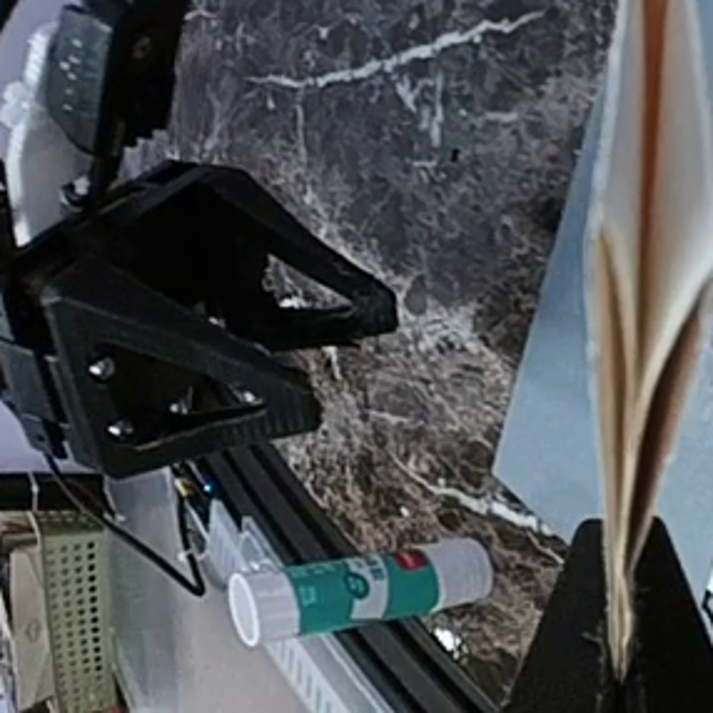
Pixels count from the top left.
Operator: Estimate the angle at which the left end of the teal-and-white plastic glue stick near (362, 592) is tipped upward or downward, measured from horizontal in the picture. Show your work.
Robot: Ends: left (231, 613); right (491, 565)
Result: Down by 11°
